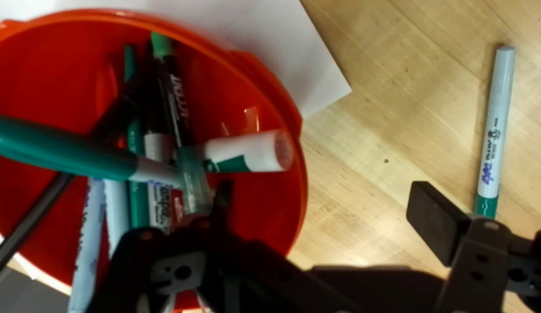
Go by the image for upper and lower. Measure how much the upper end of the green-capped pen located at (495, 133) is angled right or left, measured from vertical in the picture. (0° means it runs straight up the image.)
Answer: 7° right.
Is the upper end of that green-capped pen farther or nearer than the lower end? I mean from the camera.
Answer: Nearer.
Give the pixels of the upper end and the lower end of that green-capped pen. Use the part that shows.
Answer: (505, 45) and (485, 216)
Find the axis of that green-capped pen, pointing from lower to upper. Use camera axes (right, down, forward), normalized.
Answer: [-0.20, -0.88, -0.44]
